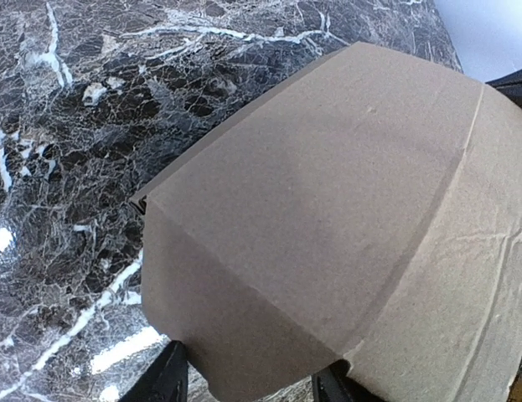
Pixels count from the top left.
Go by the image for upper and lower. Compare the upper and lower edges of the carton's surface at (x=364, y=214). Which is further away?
upper
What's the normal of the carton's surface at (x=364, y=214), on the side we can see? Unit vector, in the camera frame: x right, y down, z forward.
(-0.09, -0.58, -0.81)
